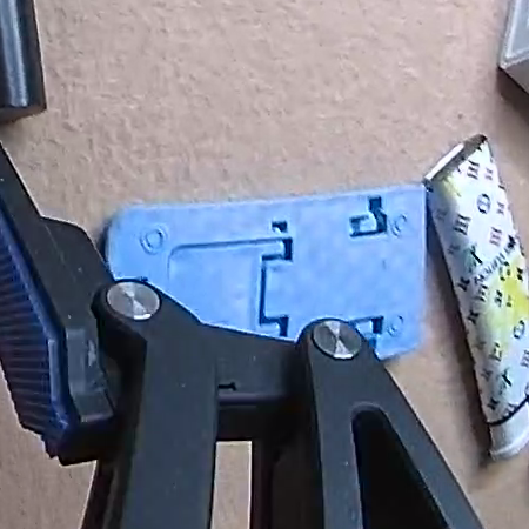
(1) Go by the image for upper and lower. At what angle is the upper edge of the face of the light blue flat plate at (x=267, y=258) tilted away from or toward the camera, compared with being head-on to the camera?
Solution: 2 deg toward.
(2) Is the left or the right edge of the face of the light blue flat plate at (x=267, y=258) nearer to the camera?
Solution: Left.
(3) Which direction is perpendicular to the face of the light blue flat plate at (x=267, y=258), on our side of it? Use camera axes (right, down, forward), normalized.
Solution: [0.41, 0.05, -0.91]
